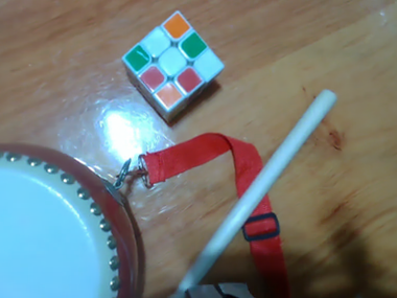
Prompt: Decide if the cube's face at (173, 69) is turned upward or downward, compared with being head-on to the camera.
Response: Up.

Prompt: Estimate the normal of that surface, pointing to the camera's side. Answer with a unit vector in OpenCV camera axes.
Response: (0.09, -0.08, -0.99)

